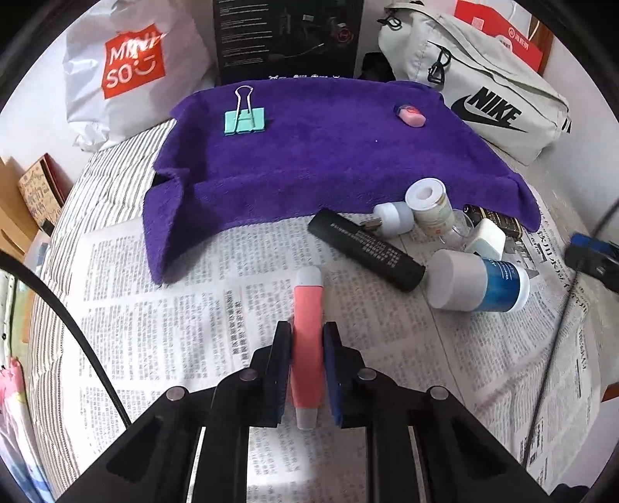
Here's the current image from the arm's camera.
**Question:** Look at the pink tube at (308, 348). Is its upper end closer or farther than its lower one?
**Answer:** Farther.

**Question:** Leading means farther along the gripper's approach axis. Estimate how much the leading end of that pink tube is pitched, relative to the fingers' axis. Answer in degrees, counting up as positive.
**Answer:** 48

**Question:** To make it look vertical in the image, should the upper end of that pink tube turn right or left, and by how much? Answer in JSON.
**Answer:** {"turn": "left", "degrees": 1}

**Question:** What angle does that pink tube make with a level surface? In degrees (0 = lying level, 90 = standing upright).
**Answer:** 1°.

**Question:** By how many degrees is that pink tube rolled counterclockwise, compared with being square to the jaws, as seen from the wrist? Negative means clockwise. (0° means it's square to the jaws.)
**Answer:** -2

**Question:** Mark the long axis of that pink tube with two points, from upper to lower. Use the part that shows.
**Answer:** (309, 266) and (306, 429)

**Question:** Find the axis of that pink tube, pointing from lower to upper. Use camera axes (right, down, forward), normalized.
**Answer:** (0.01, -0.86, 0.52)

